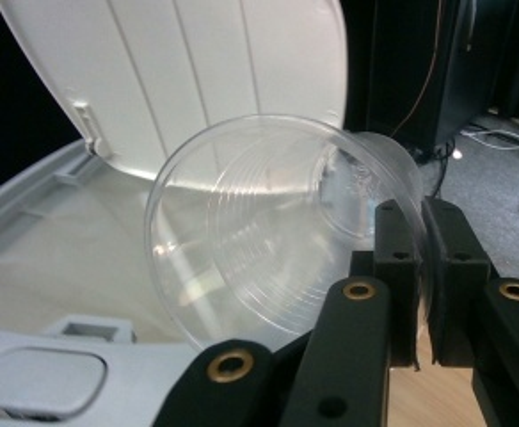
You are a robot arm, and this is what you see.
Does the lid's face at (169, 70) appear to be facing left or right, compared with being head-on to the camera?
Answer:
left
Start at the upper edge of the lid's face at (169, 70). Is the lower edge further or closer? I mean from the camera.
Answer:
further
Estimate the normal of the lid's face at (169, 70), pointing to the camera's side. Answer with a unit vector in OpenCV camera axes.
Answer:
[-0.28, 0.69, -0.67]
